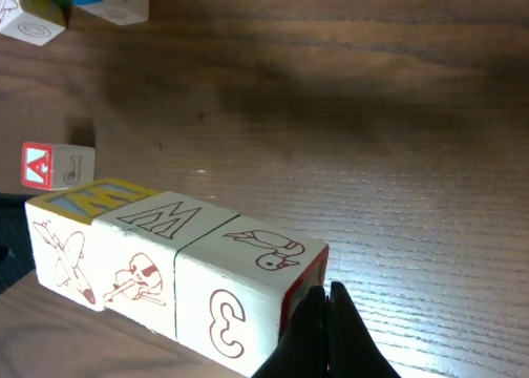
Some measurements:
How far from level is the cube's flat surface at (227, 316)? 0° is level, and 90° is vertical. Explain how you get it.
Normal (right, down, forward): [-0.46, 0.24, -0.85]
Up: [-0.47, 0.05, -0.88]
Result: 11 degrees.
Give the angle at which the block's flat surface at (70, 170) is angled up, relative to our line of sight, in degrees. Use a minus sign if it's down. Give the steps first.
Normal (right, down, forward): [0.89, 0.12, -0.44]
Result: -7
